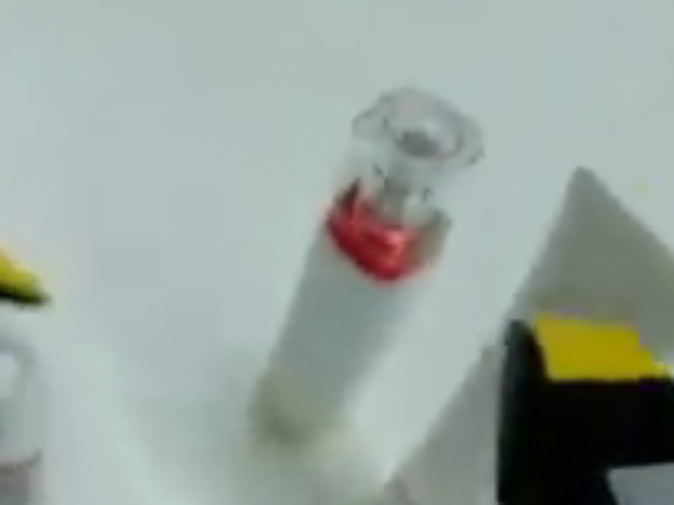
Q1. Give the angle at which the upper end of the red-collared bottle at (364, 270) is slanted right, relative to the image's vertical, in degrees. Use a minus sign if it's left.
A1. 23

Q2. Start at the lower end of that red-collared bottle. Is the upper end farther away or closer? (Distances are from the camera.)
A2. closer

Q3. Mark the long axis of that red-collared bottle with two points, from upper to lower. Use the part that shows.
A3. (429, 95) and (285, 439)

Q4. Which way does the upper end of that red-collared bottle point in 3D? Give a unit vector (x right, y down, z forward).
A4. (0.26, -0.72, -0.64)

